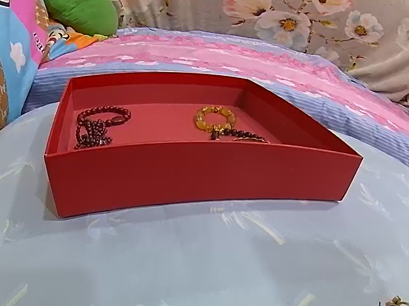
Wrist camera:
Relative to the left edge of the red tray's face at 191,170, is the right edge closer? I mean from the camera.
no
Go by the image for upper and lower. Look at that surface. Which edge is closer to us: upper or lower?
the upper edge
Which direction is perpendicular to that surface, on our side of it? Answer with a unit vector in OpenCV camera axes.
x=0.30, y=0.48, z=-0.82
